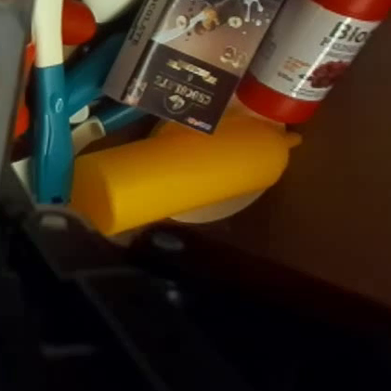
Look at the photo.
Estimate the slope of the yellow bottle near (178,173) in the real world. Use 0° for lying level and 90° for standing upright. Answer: 7°
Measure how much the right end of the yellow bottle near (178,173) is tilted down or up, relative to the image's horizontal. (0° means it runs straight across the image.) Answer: up by 16°
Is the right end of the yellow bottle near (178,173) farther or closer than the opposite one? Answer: farther
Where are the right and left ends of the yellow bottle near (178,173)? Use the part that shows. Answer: (300,137) and (70,205)
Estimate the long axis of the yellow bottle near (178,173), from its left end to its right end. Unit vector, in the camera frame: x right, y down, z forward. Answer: (0.81, -0.29, 0.51)
